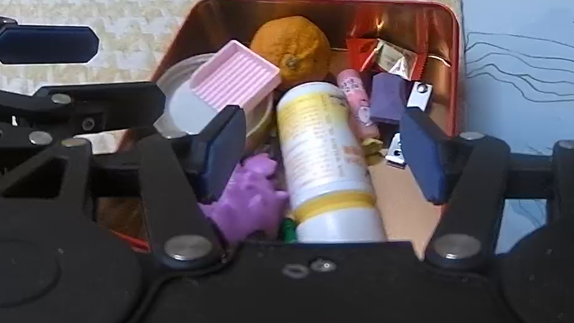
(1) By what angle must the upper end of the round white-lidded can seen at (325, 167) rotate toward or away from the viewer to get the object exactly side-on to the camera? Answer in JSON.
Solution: {"turn": "toward", "degrees": 29}
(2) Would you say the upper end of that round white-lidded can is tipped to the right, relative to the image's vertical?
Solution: nope
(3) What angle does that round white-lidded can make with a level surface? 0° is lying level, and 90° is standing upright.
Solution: 1 degree
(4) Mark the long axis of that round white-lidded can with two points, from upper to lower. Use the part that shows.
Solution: (306, 83) and (345, 251)
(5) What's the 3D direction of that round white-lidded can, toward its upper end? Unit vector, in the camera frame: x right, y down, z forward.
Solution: (-0.15, -0.86, 0.50)
